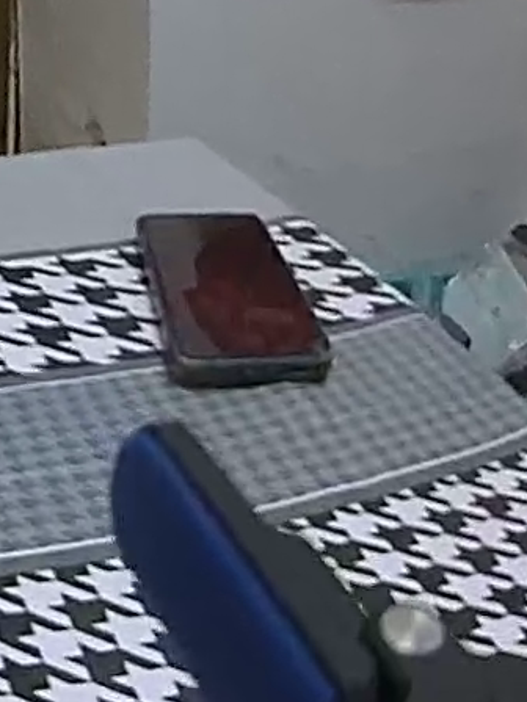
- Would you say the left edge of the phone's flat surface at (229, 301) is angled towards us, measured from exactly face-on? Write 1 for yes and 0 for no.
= 1
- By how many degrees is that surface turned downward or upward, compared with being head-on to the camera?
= 62 degrees upward
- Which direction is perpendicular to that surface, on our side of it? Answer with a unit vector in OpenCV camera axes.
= [0.12, -0.85, -0.51]
